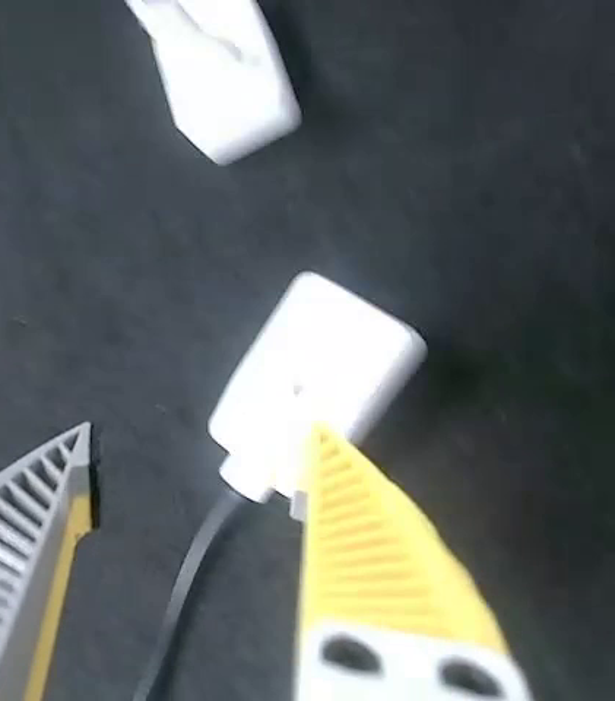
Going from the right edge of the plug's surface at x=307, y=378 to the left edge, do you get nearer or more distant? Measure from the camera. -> more distant
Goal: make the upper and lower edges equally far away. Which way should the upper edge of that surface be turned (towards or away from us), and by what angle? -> turn it towards us by 5 degrees
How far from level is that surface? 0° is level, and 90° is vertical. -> 3 degrees
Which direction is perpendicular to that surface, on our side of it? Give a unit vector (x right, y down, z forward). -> [-0.29, -0.12, -0.95]
